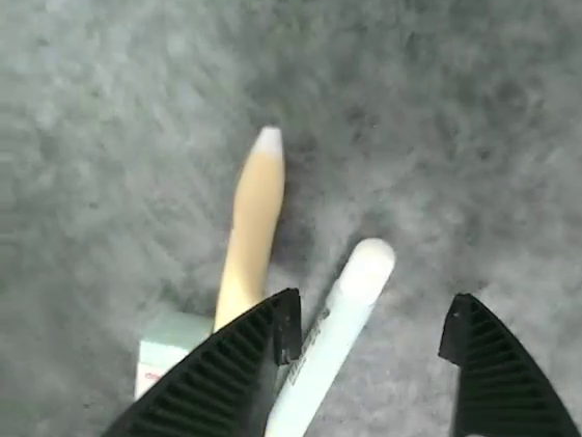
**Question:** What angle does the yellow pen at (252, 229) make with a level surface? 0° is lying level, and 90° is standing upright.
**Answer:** 0 degrees

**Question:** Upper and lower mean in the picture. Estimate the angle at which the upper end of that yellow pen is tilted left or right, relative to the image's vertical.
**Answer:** right by 10 degrees

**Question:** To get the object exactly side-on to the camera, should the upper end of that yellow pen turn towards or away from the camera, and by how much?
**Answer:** turn it away from the camera by 24 degrees

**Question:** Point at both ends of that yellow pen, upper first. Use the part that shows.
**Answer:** (271, 127) and (233, 333)

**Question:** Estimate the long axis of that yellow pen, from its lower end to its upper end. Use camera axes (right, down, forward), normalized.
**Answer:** x=0.19, y=-0.92, z=-0.35

